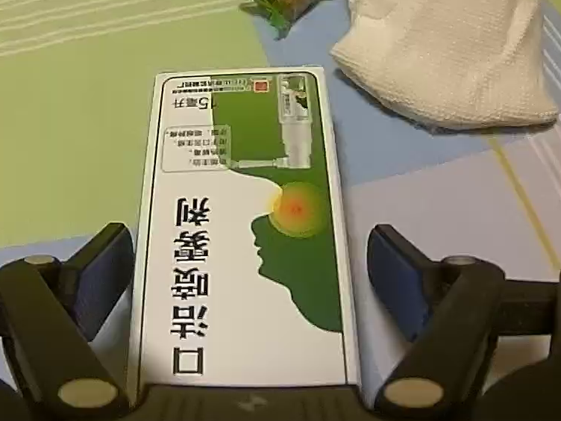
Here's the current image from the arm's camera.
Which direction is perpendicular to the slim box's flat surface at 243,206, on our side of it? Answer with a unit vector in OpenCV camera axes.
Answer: [0.00, -0.51, -0.86]
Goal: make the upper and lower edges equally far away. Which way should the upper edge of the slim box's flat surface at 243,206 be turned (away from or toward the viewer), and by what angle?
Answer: turn it toward the viewer by 31°
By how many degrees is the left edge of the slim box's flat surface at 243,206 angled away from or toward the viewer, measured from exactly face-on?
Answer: away from the viewer by 3°
